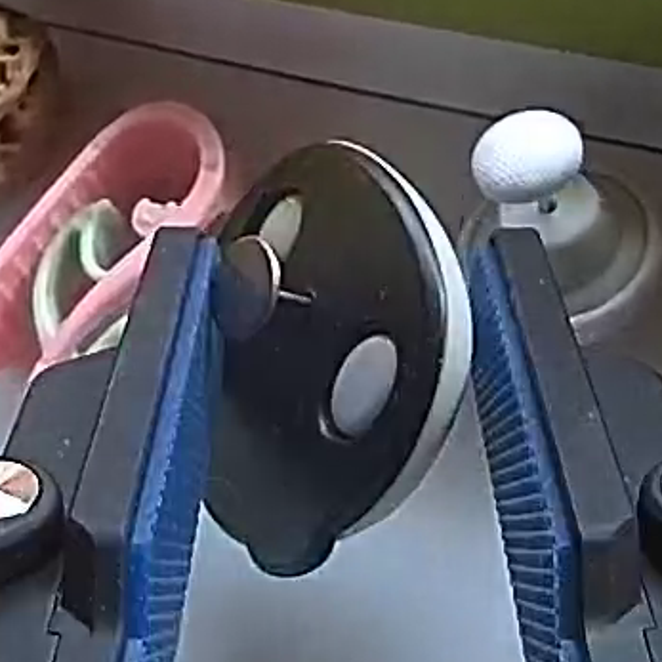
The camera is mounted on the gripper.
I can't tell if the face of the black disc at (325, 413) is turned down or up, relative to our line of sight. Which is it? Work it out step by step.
Normal (right, down, forward): x=-0.56, y=0.08, z=-0.82
Result: Down.
